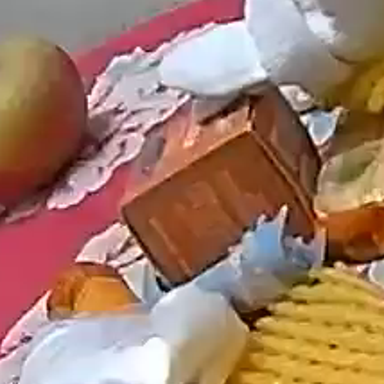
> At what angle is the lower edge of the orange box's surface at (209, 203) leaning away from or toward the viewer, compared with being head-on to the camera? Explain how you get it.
Normal (right, down, forward): [-0.15, 0.38, -0.91]
Result: away from the viewer by 23 degrees
